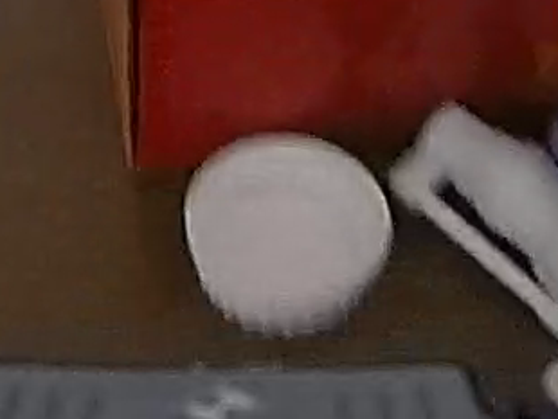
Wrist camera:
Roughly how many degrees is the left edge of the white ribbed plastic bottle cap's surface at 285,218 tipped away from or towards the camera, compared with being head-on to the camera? 8° towards.
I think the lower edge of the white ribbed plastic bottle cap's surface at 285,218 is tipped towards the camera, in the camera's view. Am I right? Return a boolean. True
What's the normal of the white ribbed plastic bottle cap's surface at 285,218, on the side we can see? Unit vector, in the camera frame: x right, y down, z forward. [0.11, -0.50, -0.86]
